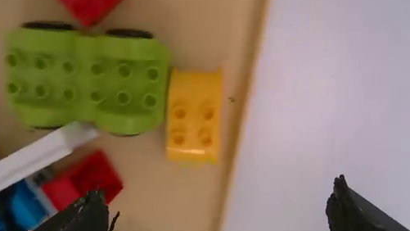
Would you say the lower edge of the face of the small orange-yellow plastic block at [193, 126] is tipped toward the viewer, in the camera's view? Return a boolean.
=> False
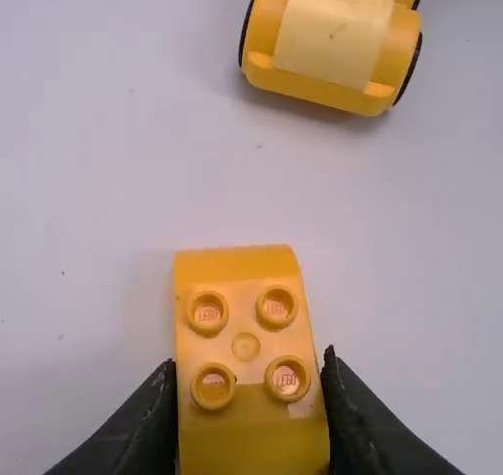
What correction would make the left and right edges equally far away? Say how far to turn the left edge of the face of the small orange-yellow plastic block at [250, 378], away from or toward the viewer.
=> Turn it 4° away from the viewer.
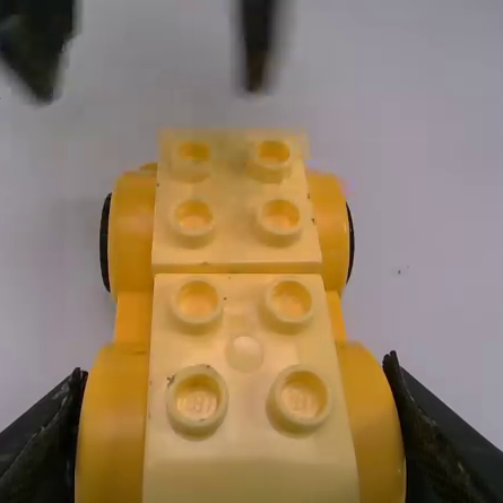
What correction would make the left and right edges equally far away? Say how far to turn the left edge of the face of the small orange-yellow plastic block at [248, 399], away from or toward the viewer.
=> Turn it 5° away from the viewer.
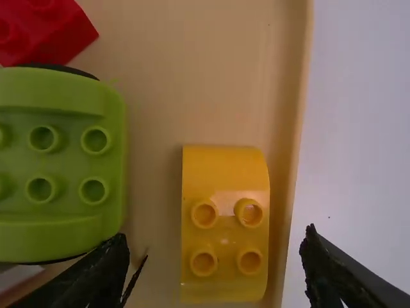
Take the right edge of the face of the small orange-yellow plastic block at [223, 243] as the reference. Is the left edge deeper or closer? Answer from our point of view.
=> Closer.
